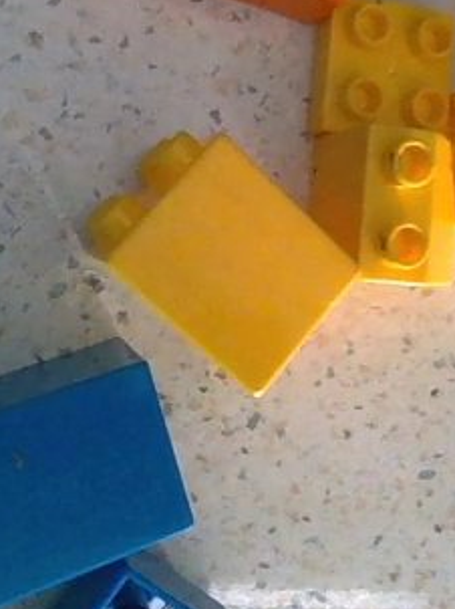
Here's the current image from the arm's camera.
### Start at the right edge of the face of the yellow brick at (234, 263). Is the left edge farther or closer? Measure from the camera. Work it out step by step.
Normal (right, down, forward): [0.25, 0.12, -0.96]
Result: closer

